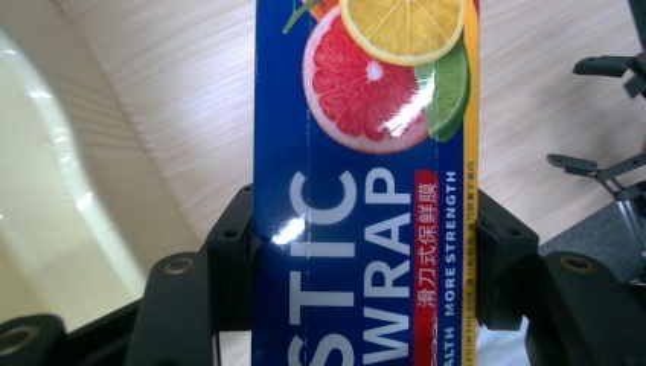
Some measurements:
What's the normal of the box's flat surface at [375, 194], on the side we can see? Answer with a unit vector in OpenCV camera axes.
[0.01, -0.01, -1.00]

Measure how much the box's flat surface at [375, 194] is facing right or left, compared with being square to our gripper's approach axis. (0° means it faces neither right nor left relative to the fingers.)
0°

